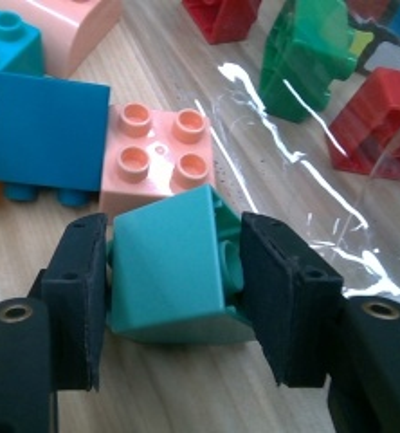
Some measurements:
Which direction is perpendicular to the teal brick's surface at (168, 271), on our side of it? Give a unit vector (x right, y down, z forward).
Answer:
x=-0.40, y=-0.32, z=-0.86
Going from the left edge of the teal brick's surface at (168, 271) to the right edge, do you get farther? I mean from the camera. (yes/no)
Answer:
no
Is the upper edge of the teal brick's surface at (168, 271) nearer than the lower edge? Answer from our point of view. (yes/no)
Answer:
no
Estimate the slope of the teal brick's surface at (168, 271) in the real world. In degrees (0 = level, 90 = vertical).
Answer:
40 deg
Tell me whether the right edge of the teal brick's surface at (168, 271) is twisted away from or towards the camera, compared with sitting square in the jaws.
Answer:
towards the camera
